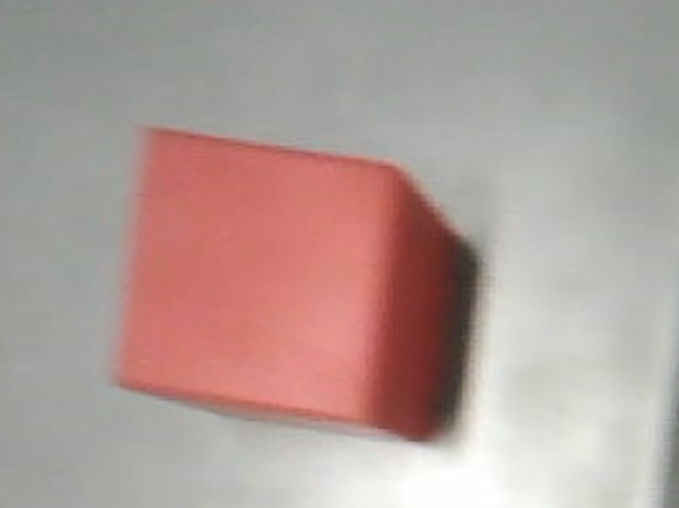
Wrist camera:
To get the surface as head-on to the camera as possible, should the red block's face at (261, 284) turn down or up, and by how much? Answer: turn it 12° down
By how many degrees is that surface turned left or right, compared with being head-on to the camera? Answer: 20° left
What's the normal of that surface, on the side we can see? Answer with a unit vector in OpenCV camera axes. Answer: x=-0.28, y=-0.22, z=-0.94
